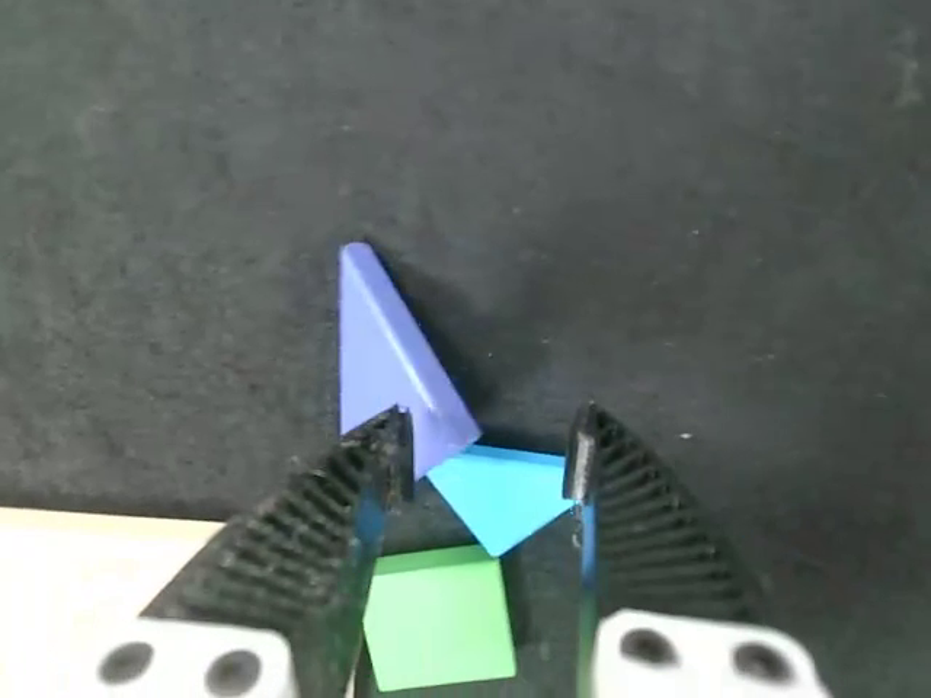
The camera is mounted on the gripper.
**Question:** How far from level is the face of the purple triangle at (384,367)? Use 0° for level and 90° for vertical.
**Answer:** 26°

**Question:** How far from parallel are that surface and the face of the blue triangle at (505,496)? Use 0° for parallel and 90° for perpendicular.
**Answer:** 26°

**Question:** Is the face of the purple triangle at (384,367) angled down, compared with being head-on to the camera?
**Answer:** Yes

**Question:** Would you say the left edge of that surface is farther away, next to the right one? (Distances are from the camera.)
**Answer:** Yes

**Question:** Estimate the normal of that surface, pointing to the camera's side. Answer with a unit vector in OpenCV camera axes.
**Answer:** (-0.46, 0.33, -0.82)

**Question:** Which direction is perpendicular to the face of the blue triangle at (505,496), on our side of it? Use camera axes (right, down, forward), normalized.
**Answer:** (-0.04, 0.30, -0.95)

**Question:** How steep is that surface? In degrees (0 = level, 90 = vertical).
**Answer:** 2°

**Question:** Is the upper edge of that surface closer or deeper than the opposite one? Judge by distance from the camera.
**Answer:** Closer

